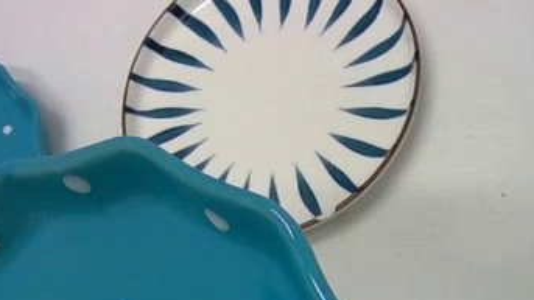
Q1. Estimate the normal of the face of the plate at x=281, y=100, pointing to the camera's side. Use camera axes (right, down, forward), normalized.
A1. x=-0.37, y=-0.45, z=-0.81

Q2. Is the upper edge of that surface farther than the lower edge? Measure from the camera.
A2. Yes.

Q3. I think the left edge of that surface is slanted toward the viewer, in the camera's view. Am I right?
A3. No.

